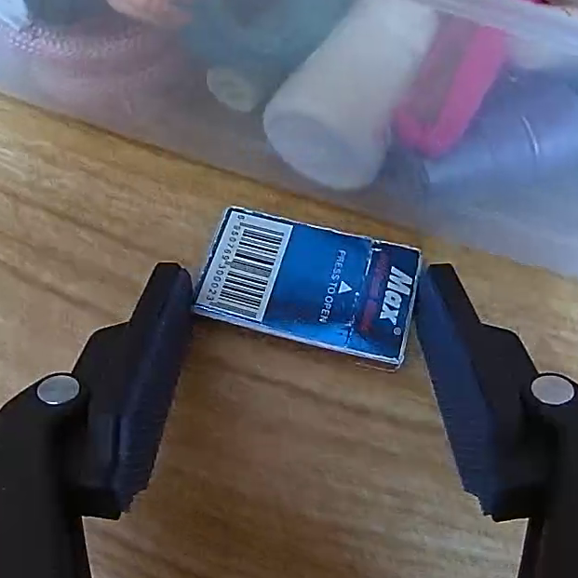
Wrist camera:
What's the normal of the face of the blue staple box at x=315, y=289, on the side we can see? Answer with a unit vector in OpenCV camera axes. [-0.04, -0.32, -0.95]
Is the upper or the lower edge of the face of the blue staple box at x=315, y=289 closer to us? lower
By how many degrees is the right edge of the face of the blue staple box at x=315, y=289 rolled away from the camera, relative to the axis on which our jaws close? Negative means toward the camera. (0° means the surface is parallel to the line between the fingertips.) -2
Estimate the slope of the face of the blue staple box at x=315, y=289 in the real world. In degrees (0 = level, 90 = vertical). 3°
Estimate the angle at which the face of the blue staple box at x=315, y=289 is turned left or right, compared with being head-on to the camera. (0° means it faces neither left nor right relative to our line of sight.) 0°
